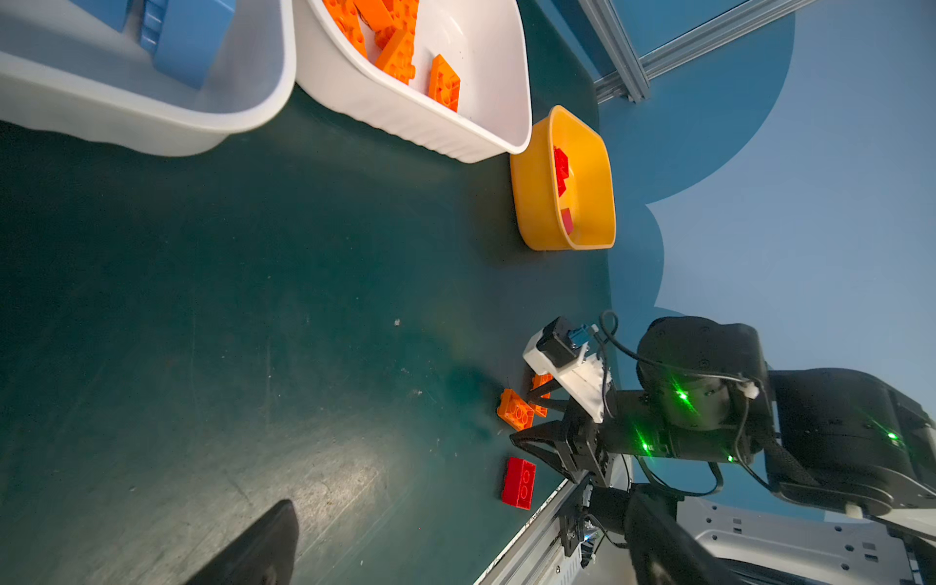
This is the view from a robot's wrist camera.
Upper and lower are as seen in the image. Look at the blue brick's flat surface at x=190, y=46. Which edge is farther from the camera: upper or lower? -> The lower edge
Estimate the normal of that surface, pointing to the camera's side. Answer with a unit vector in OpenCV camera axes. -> x=-0.01, y=0.98, z=-0.21
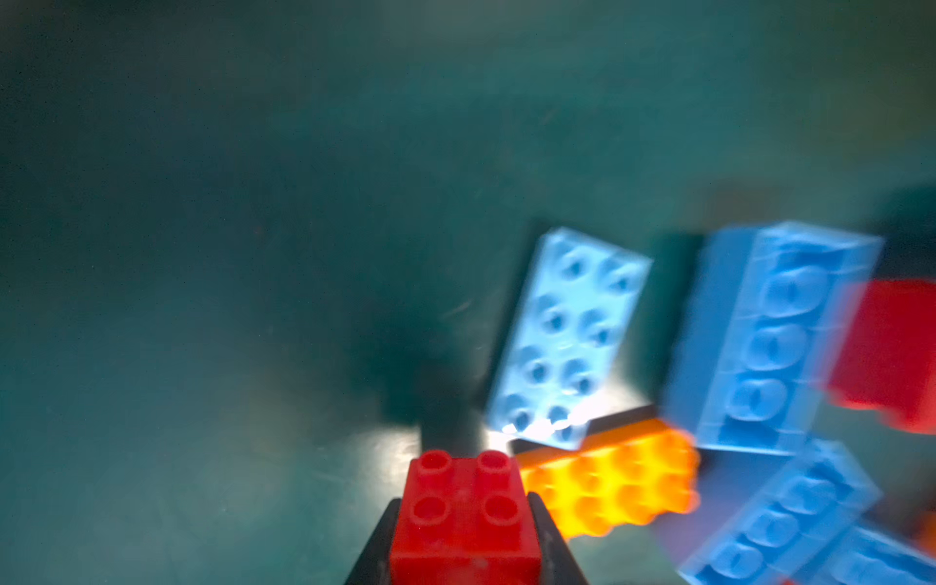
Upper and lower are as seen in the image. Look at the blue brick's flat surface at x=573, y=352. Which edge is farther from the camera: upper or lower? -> The lower edge
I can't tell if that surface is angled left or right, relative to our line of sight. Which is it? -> Right
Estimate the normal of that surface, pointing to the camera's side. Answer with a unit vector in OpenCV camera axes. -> x=0.09, y=0.17, z=-0.98
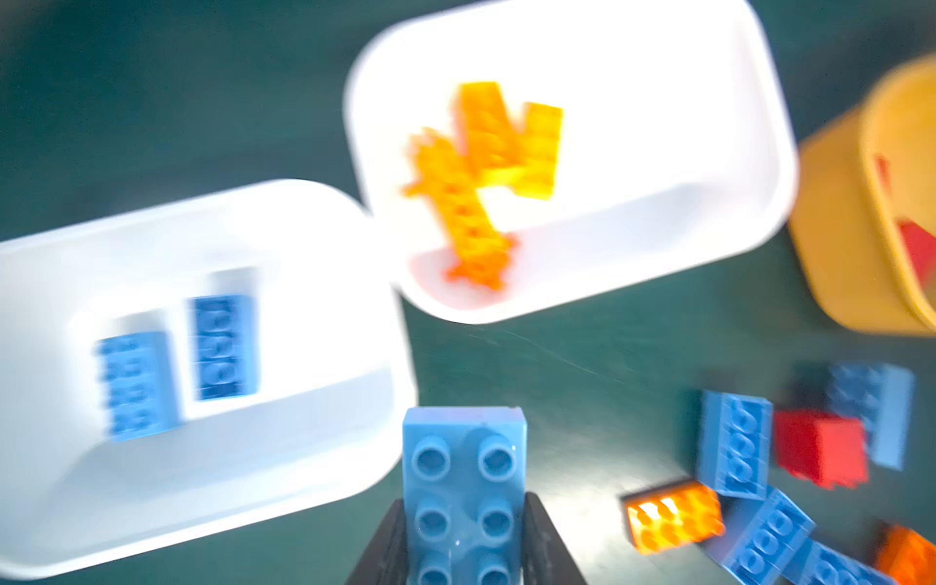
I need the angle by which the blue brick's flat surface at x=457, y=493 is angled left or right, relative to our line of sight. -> 2° left
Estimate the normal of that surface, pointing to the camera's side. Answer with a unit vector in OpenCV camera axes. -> x=0.00, y=0.06, z=-1.00
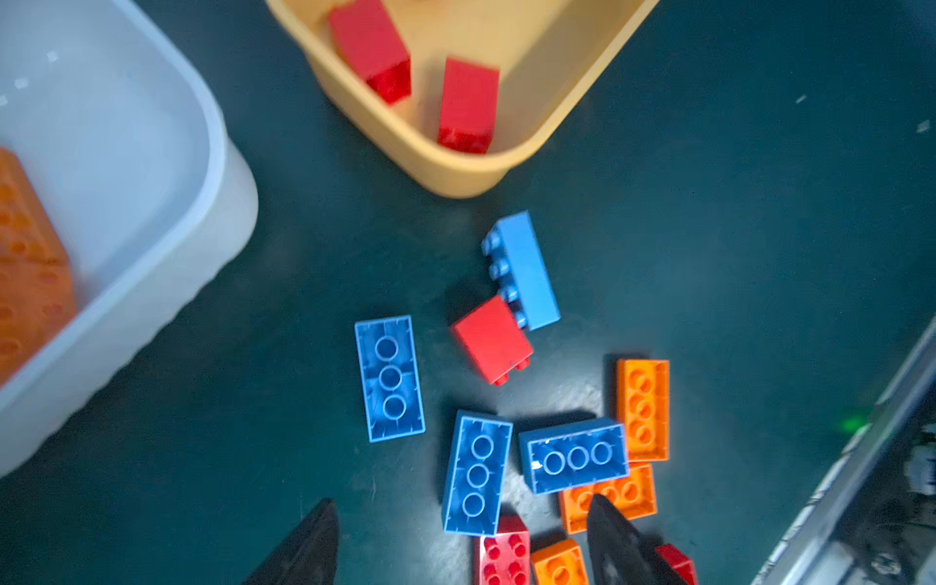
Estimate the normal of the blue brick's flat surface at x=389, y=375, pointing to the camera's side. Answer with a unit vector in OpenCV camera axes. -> x=0.11, y=-0.09, z=-0.99
